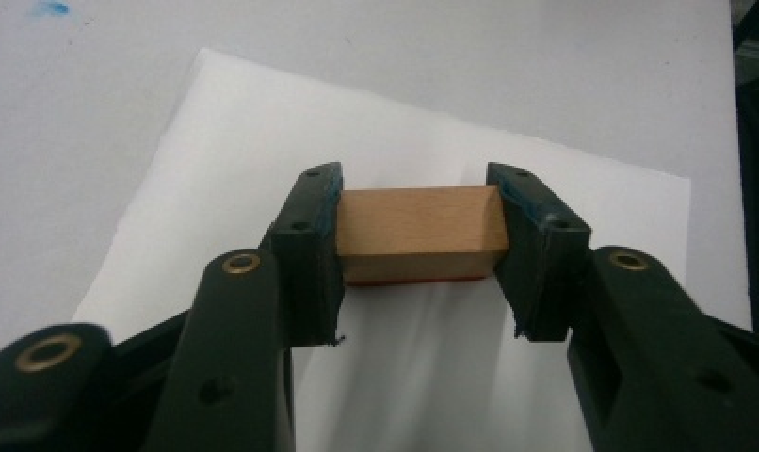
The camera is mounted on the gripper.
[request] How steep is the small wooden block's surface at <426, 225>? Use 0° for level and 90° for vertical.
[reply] 6°.
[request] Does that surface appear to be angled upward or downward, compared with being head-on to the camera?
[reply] Upward.
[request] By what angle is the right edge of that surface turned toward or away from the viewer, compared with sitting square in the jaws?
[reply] Away from the viewer by 4°.
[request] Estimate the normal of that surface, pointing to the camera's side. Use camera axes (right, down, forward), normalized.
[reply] (0.04, -0.45, -0.89)
